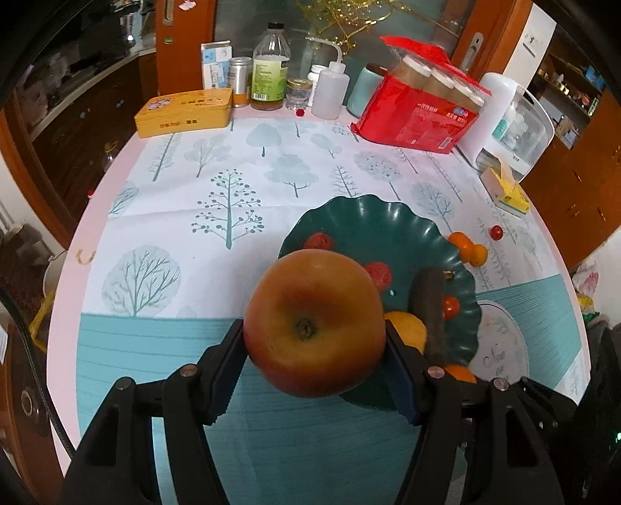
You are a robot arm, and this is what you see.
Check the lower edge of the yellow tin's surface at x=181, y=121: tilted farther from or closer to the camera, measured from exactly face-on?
Farther.
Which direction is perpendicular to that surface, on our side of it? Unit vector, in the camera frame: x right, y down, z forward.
[0.19, 0.75, -0.63]
